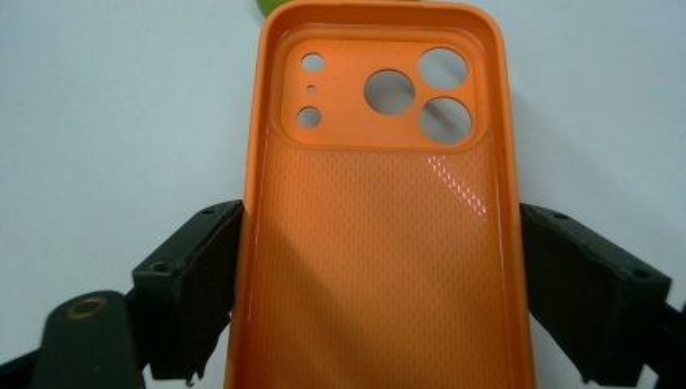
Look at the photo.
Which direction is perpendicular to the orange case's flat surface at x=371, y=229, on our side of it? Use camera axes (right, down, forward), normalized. [-0.01, -0.23, -0.97]
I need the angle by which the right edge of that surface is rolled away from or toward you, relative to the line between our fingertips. toward by 1°
